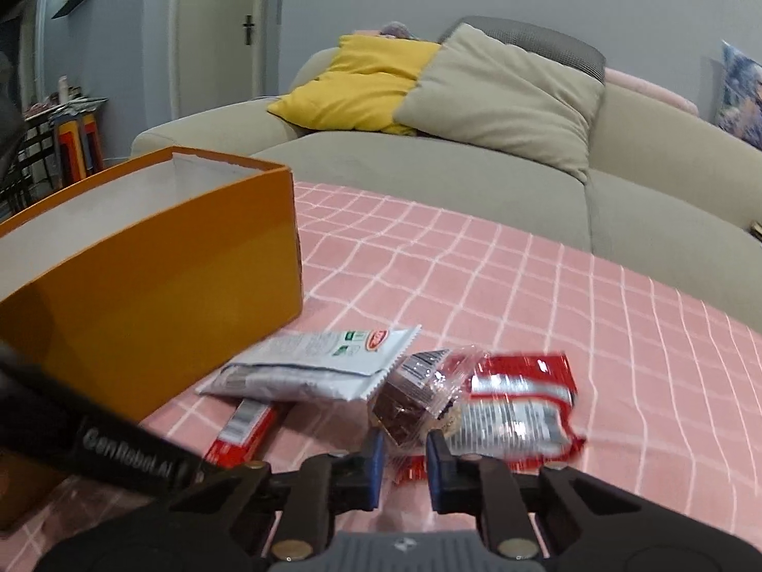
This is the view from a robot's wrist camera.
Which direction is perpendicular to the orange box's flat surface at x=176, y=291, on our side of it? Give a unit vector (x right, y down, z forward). x=0.76, y=0.36, z=-0.53
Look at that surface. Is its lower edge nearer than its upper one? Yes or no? No.
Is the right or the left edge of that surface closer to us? Left.
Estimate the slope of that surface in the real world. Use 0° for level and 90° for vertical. 90 degrees.
